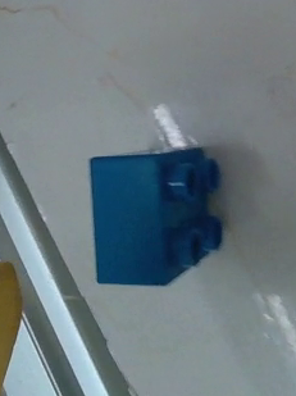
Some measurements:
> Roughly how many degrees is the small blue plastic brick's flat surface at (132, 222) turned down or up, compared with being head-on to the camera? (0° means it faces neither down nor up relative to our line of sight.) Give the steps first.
Normal (right, down, forward): [-0.42, 0.14, -0.90]
Result: 11° down.
